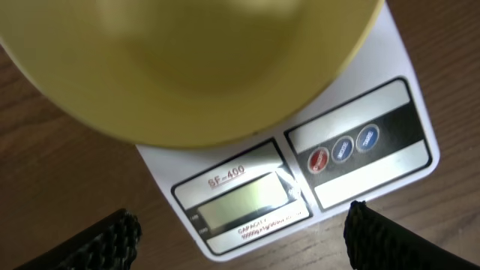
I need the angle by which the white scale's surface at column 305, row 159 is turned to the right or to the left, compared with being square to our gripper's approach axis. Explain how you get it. Normal (right, down, forward): [-0.03, 0.25, -0.97]
Fingers: [0.01, -0.44, 0.90]
Result: left by 1 deg
